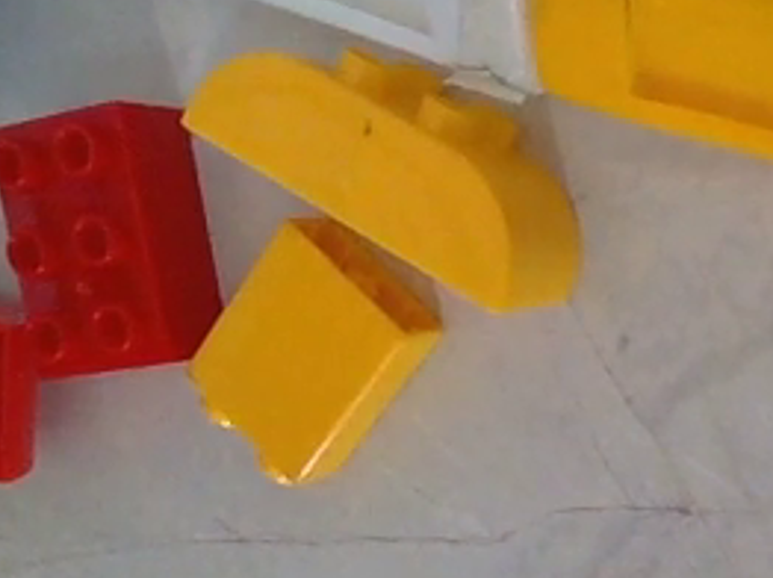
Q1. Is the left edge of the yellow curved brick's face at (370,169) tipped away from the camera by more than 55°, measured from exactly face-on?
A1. No.

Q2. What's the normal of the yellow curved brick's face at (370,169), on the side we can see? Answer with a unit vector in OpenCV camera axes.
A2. (-0.50, 0.09, -0.86)

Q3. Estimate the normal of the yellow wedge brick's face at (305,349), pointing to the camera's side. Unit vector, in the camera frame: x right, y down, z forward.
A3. (-0.49, 0.05, -0.87)

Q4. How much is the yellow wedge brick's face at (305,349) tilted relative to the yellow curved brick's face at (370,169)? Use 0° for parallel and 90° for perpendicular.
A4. 2°.

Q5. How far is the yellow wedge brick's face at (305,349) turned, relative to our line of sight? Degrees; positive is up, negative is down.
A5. -7

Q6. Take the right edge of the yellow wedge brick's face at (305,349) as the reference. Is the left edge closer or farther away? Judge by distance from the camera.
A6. Farther away.

